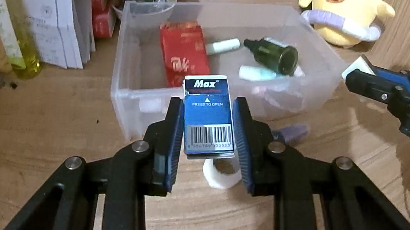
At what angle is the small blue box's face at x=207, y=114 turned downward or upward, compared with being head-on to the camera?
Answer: Upward by 22 degrees
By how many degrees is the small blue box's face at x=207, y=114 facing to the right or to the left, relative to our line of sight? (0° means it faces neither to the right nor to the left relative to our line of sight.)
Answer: To the right by 5 degrees
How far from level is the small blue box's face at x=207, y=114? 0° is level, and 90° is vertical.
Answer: 13 degrees
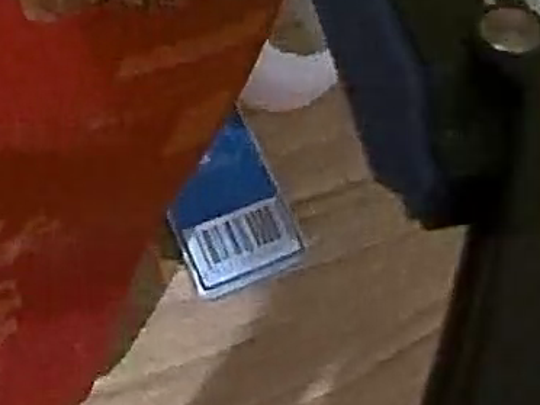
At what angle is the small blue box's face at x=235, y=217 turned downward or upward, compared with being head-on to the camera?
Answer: Upward by 11 degrees
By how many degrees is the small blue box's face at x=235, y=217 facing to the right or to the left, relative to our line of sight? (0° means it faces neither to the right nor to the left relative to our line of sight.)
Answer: To the right by 17 degrees
